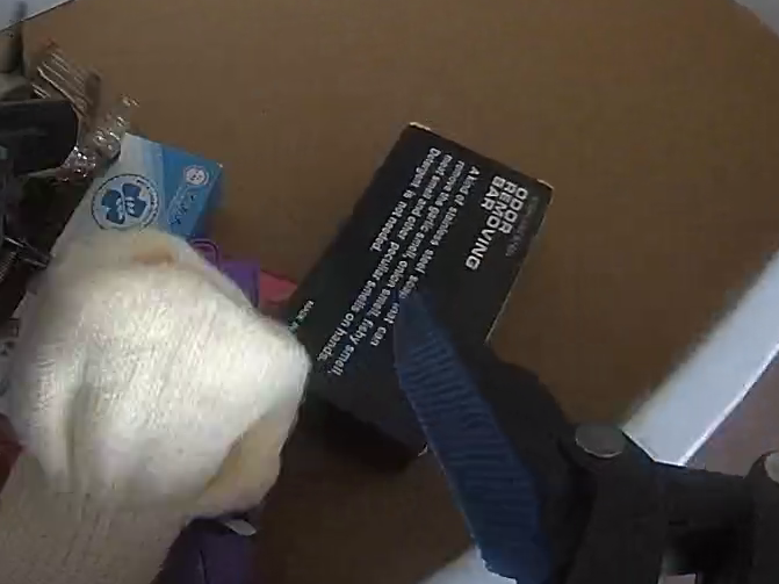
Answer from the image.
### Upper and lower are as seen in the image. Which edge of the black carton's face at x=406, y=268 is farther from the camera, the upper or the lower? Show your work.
Normal (right, down, forward): x=0.14, y=-0.36, z=-0.92
Result: the upper edge

